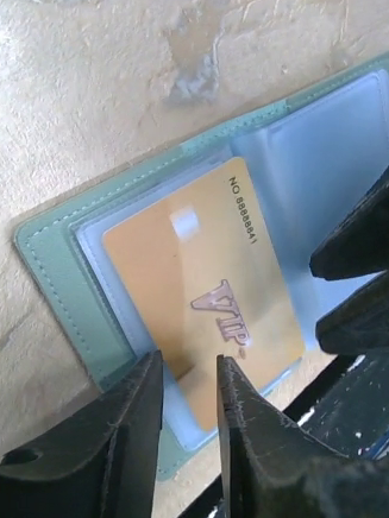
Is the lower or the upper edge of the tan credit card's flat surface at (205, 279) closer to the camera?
the upper edge

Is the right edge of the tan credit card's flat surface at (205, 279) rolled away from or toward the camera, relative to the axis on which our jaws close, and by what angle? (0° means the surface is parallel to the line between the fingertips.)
32° away from the camera

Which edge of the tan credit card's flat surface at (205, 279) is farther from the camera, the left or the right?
the right edge

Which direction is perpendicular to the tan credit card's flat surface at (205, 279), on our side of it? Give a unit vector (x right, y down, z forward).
[0.51, 0.15, -0.85]

